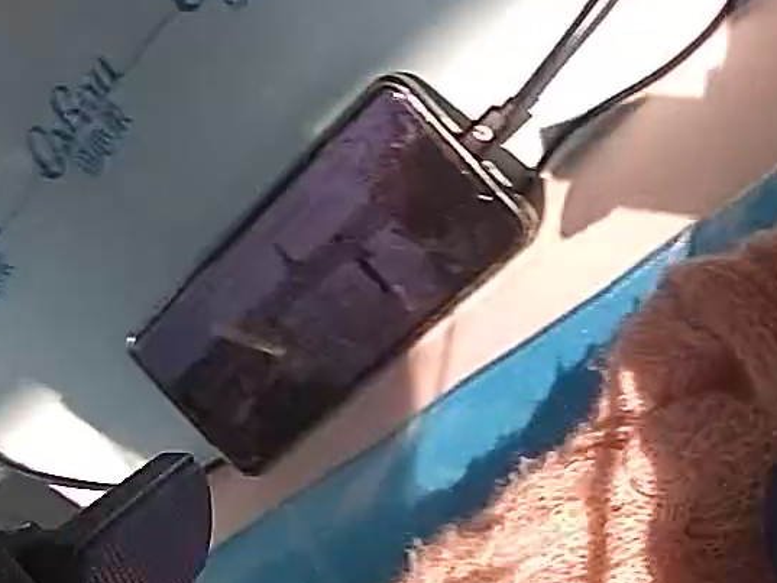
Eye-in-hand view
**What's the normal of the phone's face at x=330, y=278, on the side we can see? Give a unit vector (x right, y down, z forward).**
x=-0.29, y=0.36, z=-0.89

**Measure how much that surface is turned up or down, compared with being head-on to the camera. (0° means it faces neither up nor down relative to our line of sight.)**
22 degrees down

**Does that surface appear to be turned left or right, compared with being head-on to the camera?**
left

